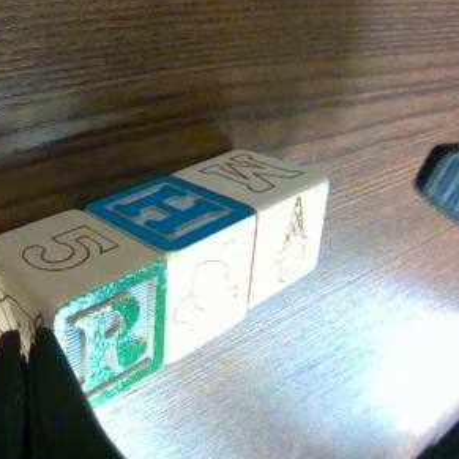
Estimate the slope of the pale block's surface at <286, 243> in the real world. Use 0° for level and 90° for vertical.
1 degree

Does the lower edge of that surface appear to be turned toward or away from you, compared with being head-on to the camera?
Away from me

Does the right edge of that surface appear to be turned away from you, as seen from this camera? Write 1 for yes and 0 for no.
1

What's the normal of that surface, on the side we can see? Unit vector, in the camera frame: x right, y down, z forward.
x=0.78, y=0.34, z=-0.52

